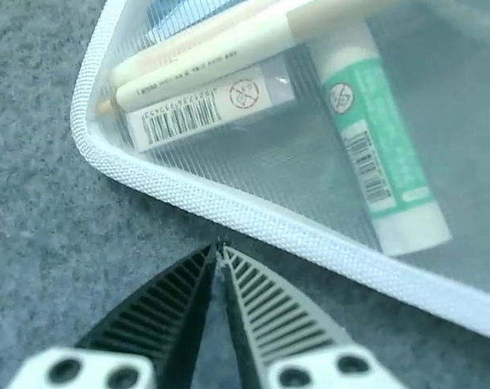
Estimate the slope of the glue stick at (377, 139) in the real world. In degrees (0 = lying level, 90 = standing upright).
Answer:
3 deg
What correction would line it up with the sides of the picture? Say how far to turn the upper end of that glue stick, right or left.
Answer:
turn it right by 21 deg
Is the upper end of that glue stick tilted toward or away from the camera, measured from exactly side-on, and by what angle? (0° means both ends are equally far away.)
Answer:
away by 8 deg
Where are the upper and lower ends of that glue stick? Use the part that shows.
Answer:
(336, 28) and (419, 250)
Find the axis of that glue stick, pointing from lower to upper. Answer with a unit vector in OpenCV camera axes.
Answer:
x=-0.31, y=-0.95, z=0.10
